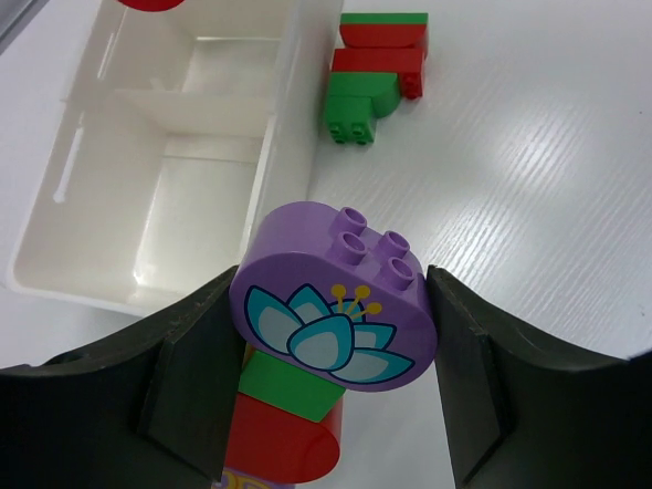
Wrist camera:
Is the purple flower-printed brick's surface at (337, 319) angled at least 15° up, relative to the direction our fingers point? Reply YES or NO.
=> YES
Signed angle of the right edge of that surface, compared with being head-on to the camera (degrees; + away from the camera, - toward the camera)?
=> -4
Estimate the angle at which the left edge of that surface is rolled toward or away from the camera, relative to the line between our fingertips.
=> away by 2°
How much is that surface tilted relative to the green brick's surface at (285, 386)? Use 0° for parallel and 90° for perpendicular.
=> 3°
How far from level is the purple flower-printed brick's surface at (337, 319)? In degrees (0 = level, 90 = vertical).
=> 39°
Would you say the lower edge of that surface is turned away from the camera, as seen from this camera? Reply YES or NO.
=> YES
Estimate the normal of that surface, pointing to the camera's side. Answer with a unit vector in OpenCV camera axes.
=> x=-0.09, y=0.44, z=-0.89
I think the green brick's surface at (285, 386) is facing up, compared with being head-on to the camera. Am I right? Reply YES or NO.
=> NO
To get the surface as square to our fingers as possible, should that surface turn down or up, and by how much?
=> turn it down by 23°
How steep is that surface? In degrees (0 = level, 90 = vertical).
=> 42°
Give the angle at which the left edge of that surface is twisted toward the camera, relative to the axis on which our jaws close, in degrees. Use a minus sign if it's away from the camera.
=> 0
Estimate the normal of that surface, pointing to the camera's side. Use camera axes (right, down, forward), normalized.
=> x=-0.06, y=0.49, z=-0.87
